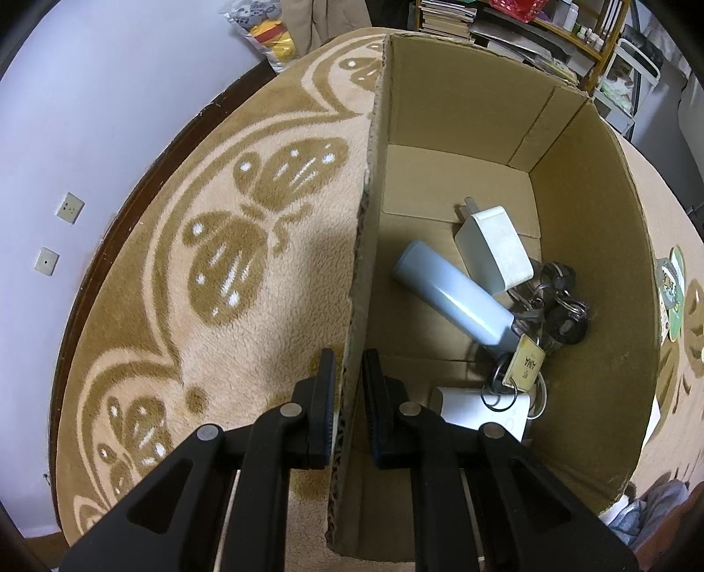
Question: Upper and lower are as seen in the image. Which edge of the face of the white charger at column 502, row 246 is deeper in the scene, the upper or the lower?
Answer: upper

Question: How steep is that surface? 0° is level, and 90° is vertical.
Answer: 8°

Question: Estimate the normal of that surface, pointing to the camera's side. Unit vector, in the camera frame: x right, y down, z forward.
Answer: (-0.14, -0.14, -0.98)

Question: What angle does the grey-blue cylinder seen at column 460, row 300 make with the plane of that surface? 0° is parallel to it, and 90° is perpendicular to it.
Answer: 2°

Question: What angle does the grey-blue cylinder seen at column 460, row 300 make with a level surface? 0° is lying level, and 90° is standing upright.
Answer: 5°

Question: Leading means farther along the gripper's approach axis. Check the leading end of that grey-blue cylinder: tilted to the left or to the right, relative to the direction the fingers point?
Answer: left

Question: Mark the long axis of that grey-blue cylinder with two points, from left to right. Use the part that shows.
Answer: column 403, row 252 and column 515, row 350

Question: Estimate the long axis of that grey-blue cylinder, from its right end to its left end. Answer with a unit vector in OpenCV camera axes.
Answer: (-0.75, -0.64, 0.17)

